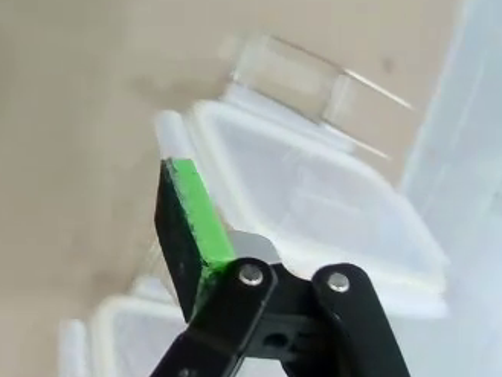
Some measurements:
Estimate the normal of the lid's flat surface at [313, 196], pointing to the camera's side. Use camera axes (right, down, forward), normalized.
[0.52, -0.76, -0.39]
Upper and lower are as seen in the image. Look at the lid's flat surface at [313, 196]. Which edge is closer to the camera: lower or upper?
lower
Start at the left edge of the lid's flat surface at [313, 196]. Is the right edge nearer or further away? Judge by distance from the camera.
further away
